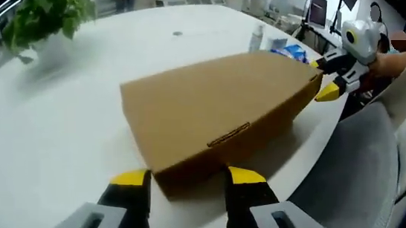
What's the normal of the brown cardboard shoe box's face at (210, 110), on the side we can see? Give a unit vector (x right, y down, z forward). [-0.02, -0.78, -0.62]
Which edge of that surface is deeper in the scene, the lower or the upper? The upper edge
